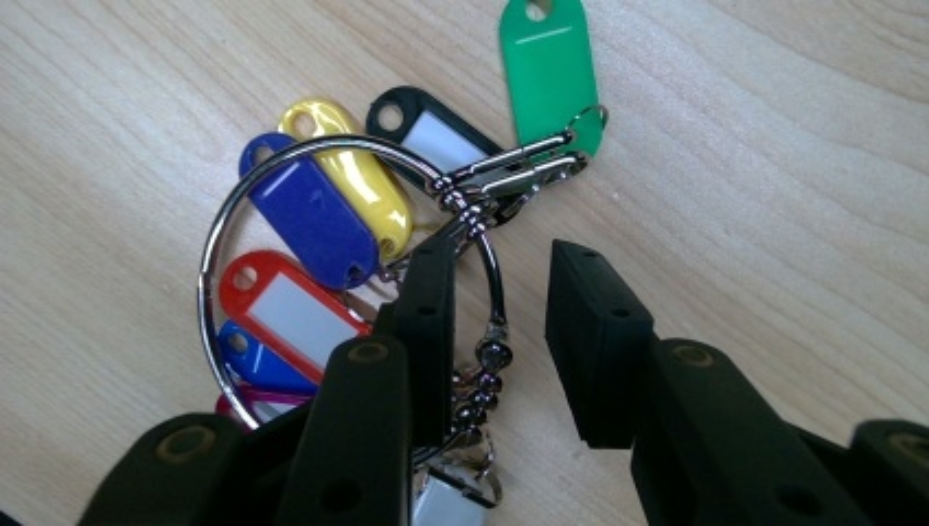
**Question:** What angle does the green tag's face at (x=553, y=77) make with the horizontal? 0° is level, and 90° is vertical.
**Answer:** 10 deg

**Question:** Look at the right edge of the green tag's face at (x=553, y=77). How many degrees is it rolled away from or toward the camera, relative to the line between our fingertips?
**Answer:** toward by 11 deg

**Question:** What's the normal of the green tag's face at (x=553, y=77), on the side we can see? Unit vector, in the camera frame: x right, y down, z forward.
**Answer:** (-0.18, 0.12, -0.98)

